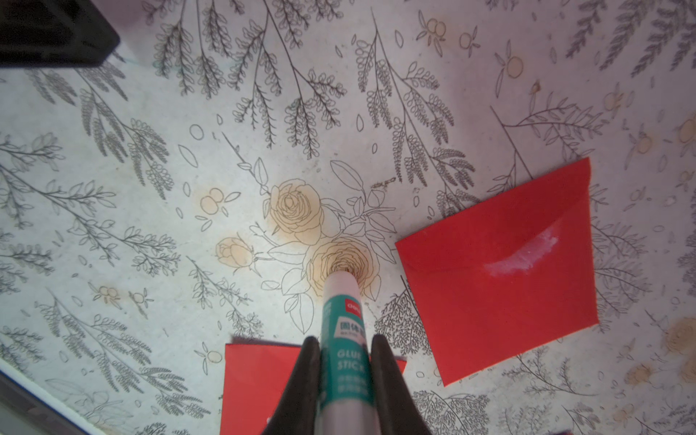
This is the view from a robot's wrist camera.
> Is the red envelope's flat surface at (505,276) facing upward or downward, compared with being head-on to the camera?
Down.
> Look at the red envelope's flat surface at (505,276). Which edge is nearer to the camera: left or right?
Left.
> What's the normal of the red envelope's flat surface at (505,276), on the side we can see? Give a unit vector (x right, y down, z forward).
(0.10, 0.32, -0.94)
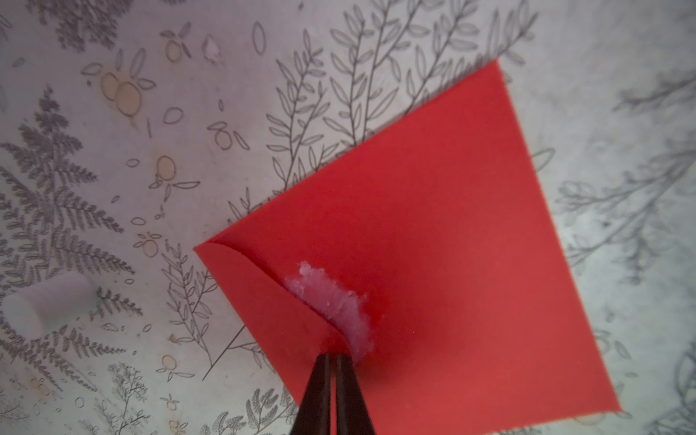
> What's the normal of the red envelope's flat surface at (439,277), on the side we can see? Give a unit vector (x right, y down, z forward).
(-0.16, 0.25, -0.95)
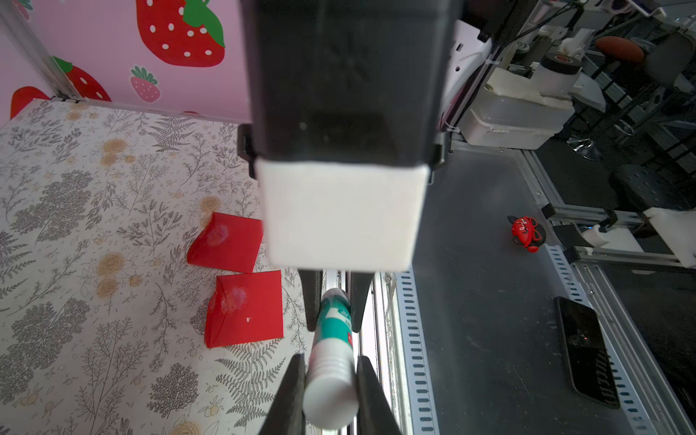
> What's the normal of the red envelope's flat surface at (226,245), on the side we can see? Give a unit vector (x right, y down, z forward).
(0.13, -0.55, -0.83)
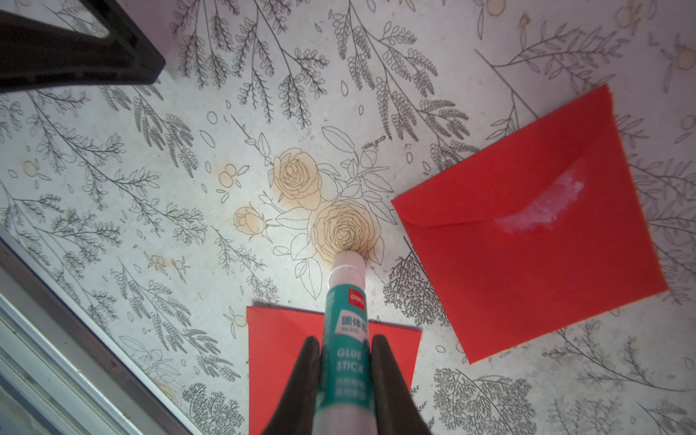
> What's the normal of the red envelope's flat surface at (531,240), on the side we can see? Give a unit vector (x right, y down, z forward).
(-0.08, 0.26, -0.96)
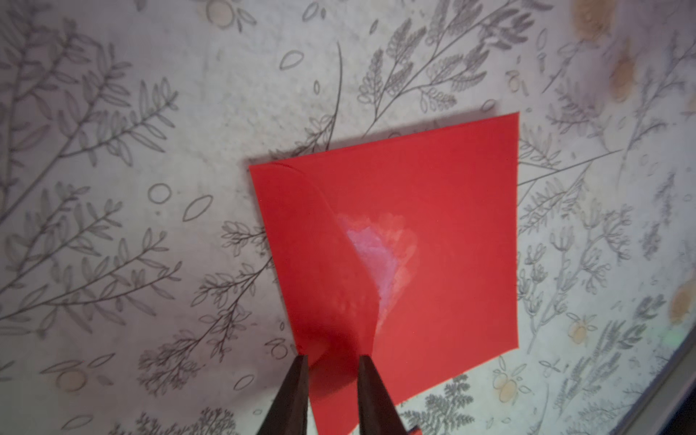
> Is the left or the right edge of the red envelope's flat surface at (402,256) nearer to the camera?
Left.
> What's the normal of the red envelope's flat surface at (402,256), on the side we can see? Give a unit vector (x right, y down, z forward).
(0.33, 0.13, -0.94)
